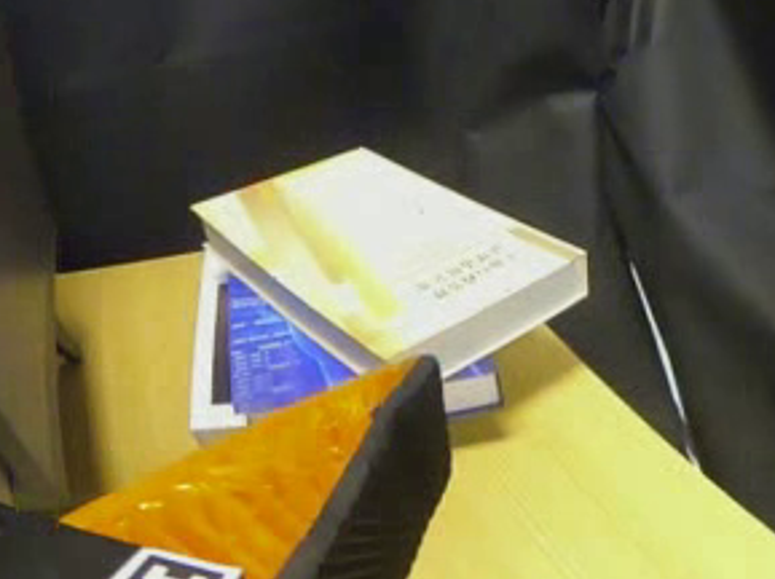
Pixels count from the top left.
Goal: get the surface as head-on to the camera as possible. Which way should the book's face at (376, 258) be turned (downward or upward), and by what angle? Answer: turn it down by 51°
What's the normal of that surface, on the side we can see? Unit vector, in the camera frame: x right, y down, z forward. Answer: x=-0.17, y=-0.74, z=-0.66
